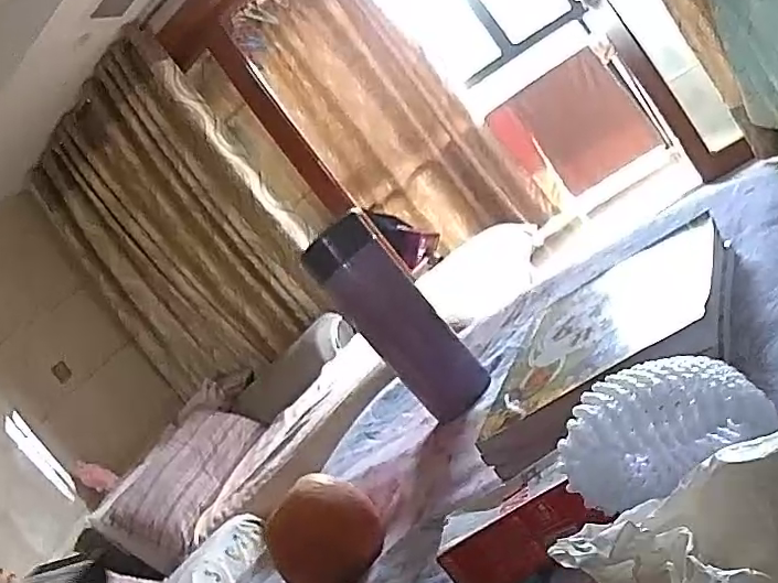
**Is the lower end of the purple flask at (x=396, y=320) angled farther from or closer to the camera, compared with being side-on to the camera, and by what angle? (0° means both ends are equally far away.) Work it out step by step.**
Ends: lower (x=472, y=406); upper (x=322, y=232)
Axis, upper to lower (right, down, forward): x=0.66, y=0.75, z=0.00
Result: Farther by 3 deg

